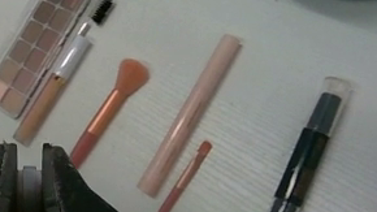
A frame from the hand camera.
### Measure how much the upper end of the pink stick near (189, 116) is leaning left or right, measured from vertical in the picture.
right by 30°

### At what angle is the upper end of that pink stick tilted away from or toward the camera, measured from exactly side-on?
away from the camera by 6°

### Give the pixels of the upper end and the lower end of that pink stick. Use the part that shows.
(235, 37) and (144, 193)

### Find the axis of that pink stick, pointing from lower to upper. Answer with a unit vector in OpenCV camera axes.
x=0.49, y=-0.86, z=0.12

